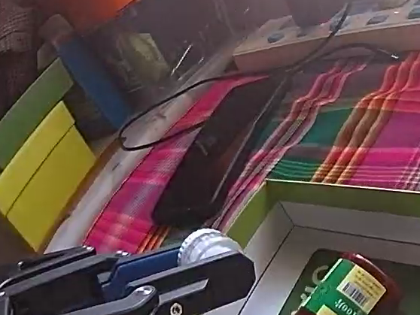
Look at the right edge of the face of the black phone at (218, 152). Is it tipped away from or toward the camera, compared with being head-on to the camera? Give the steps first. Normal (right, down, forward): [-0.55, -0.72, -0.42]
Result: toward
